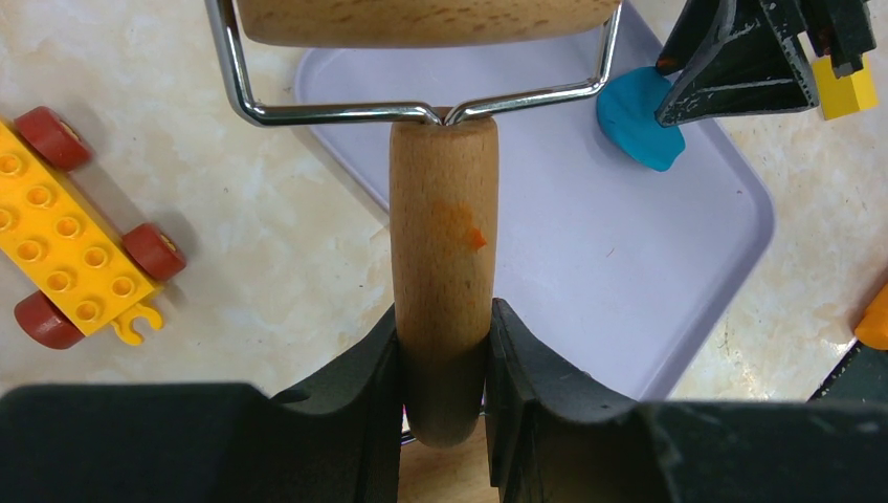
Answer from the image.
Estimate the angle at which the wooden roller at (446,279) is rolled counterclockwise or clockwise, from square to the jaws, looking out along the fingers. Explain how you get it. Ends: upper (451,118); lower (440,446)
Axis, lower to upper (right, down, forward): [0.03, -0.91, -0.40]
Fingers: [0.01, -0.76, 0.65]
Result: CW by 2 deg
